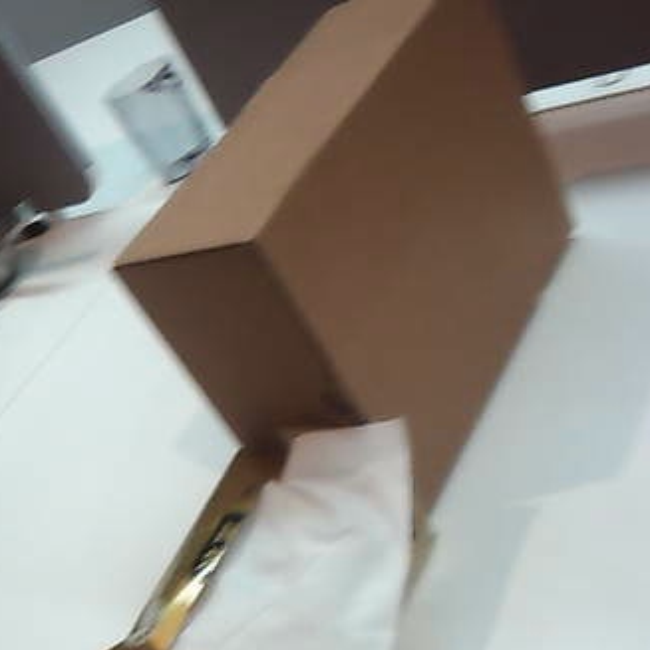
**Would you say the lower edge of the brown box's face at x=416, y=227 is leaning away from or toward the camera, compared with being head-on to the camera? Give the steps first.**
Normal (right, down, forward): x=0.79, y=-0.08, z=-0.61
Result: Toward the camera

